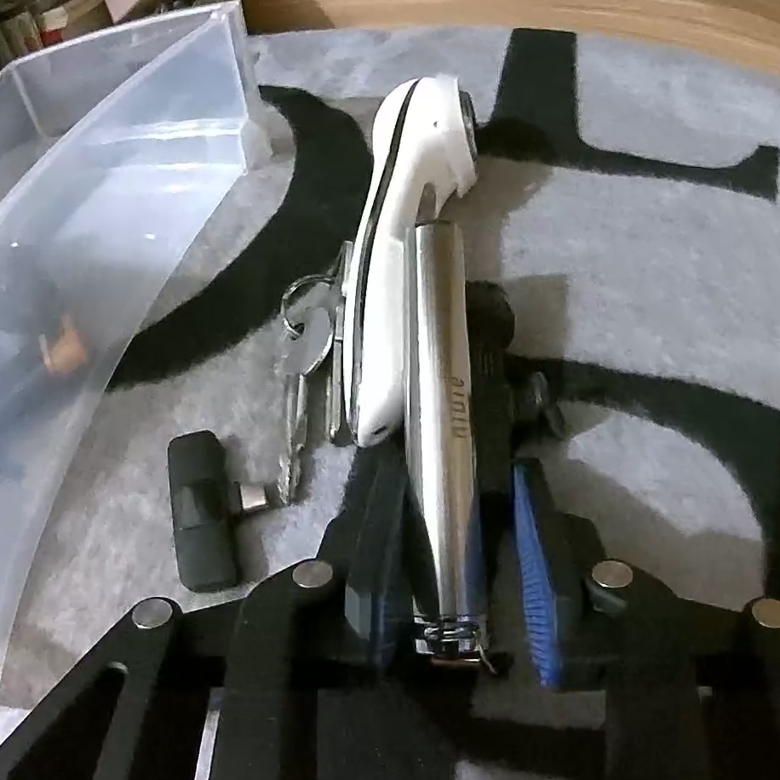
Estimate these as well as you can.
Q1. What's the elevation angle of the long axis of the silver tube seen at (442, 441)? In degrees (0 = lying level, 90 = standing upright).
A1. 7 deg

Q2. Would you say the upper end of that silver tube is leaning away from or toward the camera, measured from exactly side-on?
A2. Away

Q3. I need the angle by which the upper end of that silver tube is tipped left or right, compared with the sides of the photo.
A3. Left by 3 deg

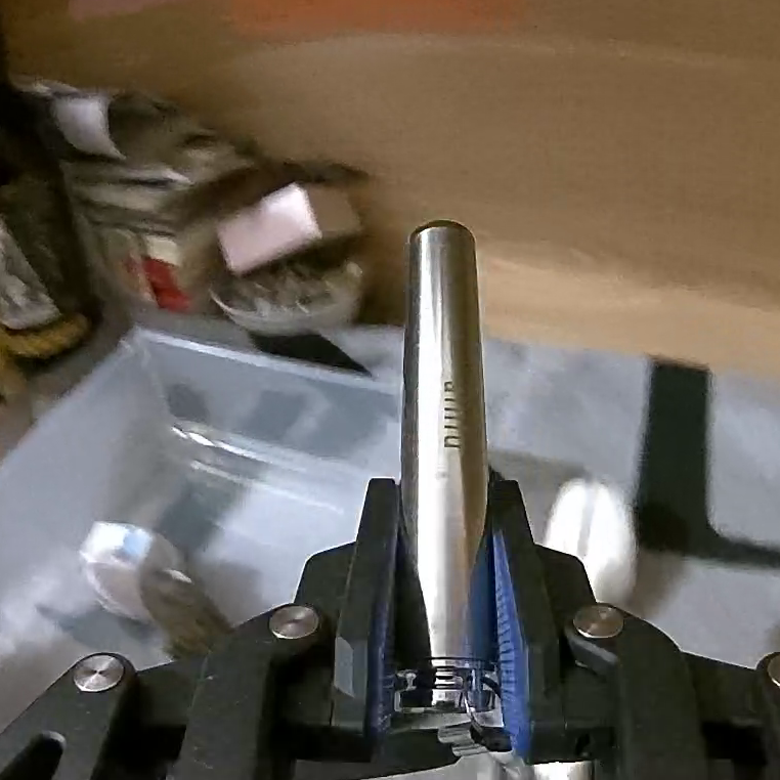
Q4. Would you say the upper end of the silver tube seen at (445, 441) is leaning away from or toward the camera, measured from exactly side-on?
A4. Away

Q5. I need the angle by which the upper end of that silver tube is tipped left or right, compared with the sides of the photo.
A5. 0 deg

